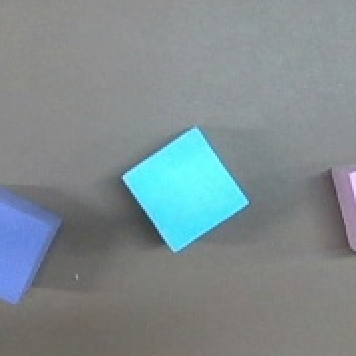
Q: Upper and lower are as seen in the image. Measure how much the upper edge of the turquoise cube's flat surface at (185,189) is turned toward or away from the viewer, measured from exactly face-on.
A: 5 degrees toward the viewer
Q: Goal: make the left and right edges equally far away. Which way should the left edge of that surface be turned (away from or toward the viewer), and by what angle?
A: turn it 1 degree toward the viewer
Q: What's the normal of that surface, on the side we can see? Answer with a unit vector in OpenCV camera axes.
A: (-0.03, 0.07, -1.00)
